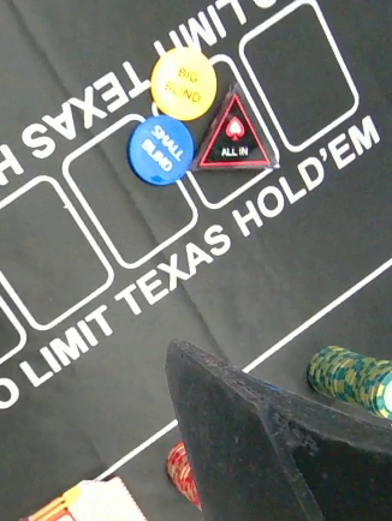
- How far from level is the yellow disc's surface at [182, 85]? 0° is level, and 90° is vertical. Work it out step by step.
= Normal (right, down, forward): x=0.45, y=0.10, z=-0.89
Up: x=0.47, y=0.09, z=-0.88
Result: 2 degrees
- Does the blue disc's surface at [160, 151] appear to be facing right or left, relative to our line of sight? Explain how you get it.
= Normal (right, down, forward): x=0.49, y=0.08, z=-0.87
Result: right
